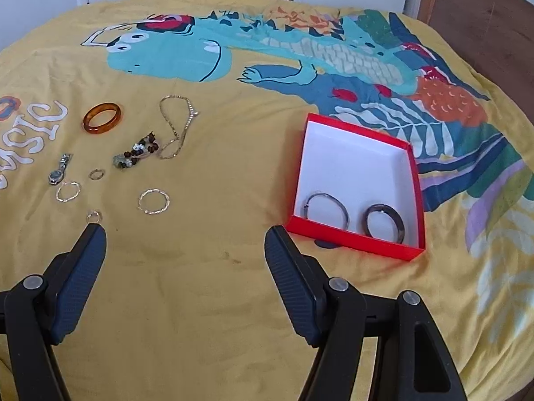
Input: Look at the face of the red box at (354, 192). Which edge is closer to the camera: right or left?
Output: Left.
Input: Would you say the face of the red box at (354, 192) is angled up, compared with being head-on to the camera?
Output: Yes.
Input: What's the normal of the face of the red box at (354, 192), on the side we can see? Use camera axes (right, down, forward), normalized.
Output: (0.18, -0.55, -0.82)
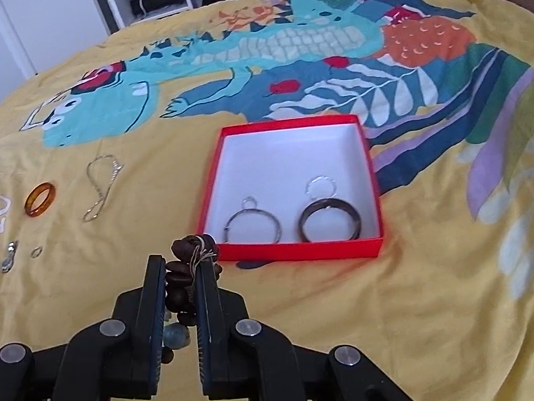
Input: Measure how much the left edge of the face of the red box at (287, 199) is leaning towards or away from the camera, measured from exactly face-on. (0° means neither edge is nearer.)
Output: Away by 7°.
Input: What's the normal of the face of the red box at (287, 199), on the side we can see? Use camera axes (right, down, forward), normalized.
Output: (-0.14, -0.64, -0.76)
